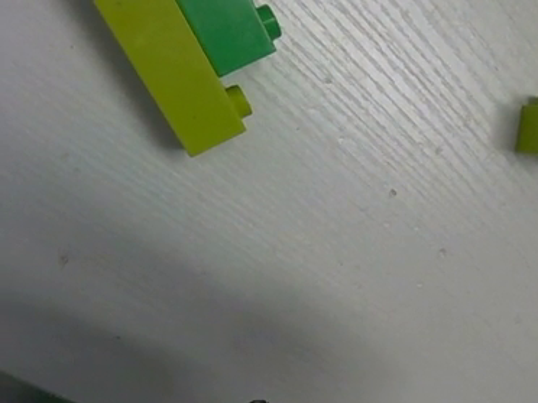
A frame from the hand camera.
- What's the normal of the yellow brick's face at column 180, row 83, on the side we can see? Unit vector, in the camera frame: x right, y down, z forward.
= x=0.09, y=0.19, z=-0.98
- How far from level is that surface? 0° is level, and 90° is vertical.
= 3°
